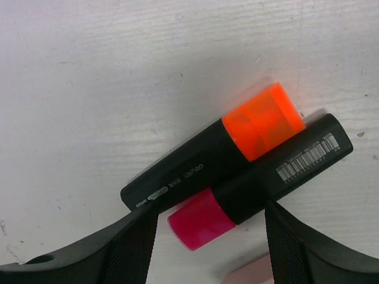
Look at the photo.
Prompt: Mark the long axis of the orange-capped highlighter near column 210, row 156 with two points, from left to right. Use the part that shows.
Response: column 127, row 207 and column 293, row 105

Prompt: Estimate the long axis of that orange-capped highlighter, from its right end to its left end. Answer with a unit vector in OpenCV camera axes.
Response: (-0.80, 0.52, 0.28)

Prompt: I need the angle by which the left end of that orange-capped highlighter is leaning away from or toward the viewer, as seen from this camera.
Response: Away from the viewer by 16°

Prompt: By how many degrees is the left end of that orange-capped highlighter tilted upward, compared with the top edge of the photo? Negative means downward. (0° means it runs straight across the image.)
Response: -32

